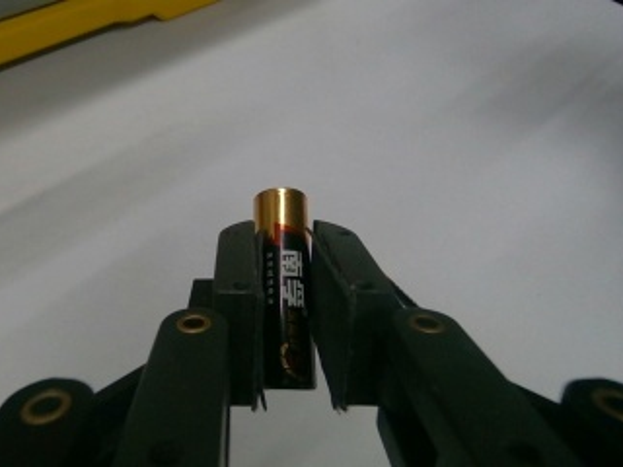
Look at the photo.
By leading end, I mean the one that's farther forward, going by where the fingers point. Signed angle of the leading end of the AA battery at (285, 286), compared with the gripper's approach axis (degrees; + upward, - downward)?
54
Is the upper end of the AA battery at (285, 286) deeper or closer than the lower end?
deeper
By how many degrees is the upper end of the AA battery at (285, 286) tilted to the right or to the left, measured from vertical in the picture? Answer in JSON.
{"direction": "left", "degrees": 3}
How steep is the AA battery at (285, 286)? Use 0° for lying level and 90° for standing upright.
12°
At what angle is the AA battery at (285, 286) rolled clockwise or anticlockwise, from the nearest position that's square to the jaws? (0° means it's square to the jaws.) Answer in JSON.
{"direction": "anticlockwise", "degrees": 1}
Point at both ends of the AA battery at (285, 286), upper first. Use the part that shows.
(280, 189) and (290, 388)
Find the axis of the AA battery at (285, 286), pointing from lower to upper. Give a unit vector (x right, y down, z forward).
x=-0.07, y=-0.95, z=0.32
